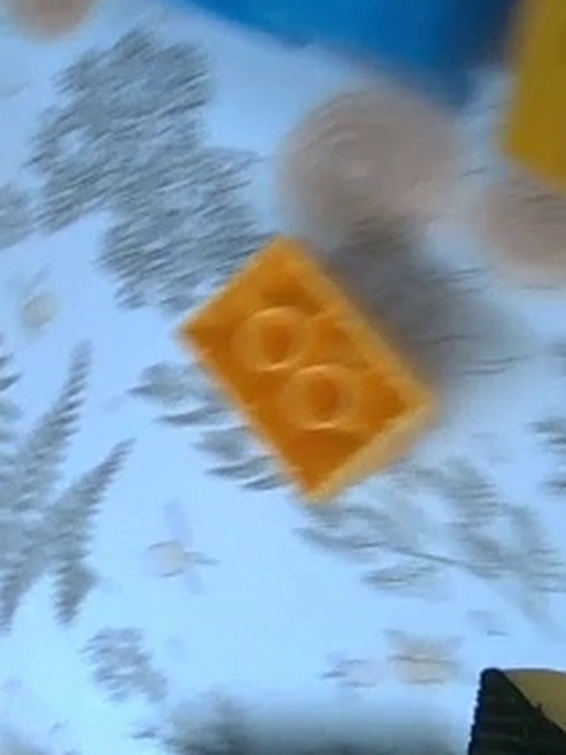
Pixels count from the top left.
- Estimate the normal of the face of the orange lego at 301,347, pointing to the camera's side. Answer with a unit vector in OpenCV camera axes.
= [-0.31, -0.10, -0.95]
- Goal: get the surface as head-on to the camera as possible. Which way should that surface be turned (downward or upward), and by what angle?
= turn it 7° down
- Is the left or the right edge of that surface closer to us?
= right
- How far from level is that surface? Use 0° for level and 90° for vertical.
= 2°
